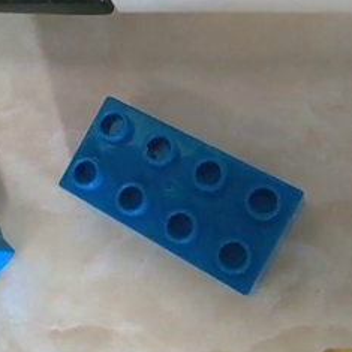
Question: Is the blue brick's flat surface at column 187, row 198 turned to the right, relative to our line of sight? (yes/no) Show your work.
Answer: Normal (right, down, forward): [-0.22, -0.15, -0.96]
Result: No.

